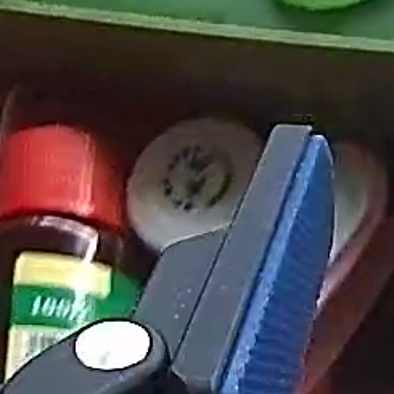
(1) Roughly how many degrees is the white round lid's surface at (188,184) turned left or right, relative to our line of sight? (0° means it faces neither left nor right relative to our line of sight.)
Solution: 25 deg left
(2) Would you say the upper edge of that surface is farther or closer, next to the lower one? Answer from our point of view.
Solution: Farther
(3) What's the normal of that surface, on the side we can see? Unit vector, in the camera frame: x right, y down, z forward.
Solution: (-0.37, -0.44, -0.82)
